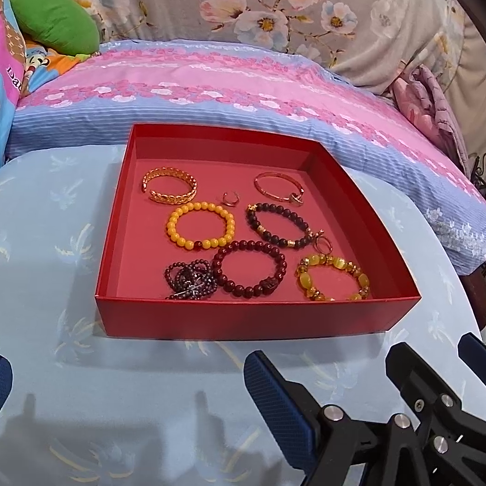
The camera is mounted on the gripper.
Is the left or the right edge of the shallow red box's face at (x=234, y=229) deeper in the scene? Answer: the right edge
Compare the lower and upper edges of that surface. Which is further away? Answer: the upper edge
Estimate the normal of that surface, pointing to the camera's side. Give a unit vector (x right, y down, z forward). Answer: (0.22, -0.70, -0.68)
